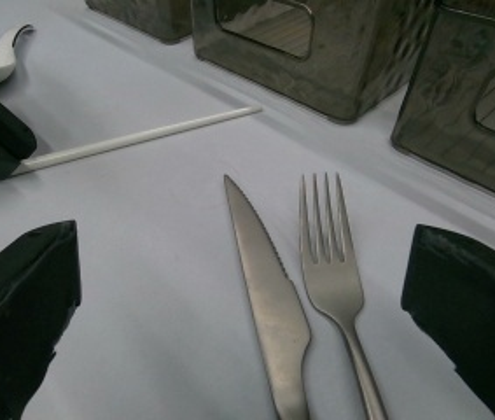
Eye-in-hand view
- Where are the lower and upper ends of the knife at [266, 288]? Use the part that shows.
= [303, 419] and [234, 173]
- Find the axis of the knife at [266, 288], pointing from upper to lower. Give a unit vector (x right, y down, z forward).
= [0.21, 0.73, -0.65]
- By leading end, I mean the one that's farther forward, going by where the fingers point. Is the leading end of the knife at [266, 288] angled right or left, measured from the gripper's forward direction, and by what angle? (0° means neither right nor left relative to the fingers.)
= 9 degrees left
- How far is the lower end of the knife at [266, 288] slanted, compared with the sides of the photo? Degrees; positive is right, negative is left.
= 16
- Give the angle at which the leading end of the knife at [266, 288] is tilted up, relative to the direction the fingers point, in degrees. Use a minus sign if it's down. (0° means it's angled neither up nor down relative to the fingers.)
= 29
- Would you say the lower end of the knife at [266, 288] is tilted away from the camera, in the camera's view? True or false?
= false
